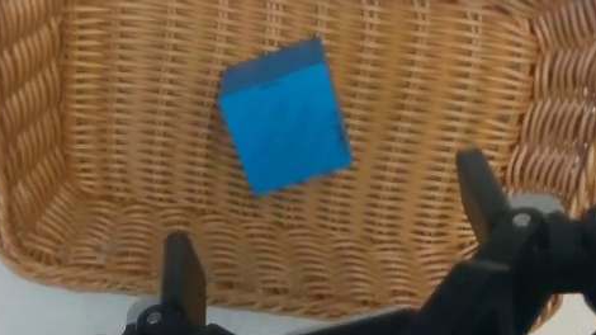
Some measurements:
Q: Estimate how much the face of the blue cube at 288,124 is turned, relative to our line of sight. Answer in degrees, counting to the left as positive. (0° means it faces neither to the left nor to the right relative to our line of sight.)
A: 0
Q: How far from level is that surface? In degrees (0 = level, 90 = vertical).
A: 4°.
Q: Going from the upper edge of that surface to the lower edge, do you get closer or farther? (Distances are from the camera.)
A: Farther.
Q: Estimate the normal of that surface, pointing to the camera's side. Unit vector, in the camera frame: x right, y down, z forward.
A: x=0.01, y=0.44, z=-0.90
